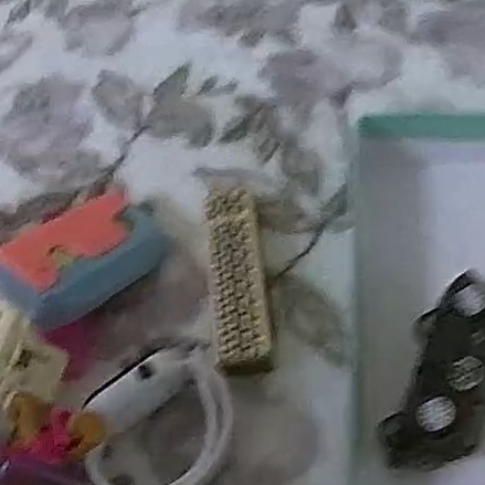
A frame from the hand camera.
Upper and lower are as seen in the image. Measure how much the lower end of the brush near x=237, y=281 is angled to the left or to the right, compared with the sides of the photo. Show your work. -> Ends: lower x=247, y=375; upper x=227, y=187
Result: to the right by 6°
